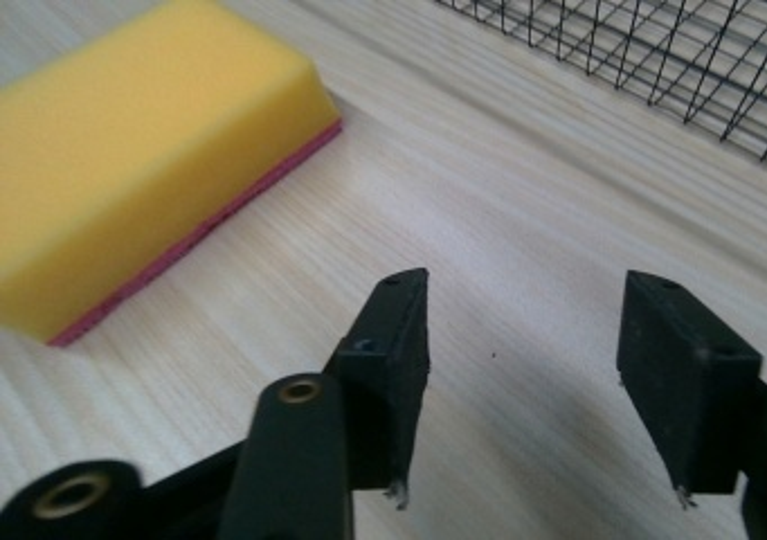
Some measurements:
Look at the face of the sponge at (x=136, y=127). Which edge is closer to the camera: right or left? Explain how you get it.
Normal (right, down, forward): x=-0.20, y=-0.48, z=-0.86
Result: Right.

